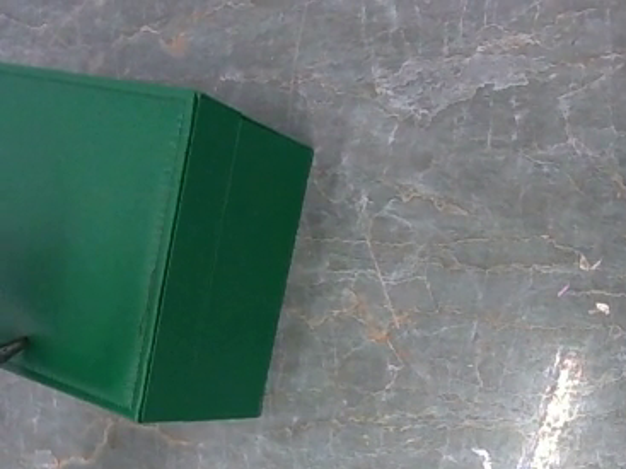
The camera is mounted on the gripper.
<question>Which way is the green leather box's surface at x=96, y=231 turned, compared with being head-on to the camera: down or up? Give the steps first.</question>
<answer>Normal (right, down, forward): [-0.61, -0.18, -0.77]
Result: Up</answer>
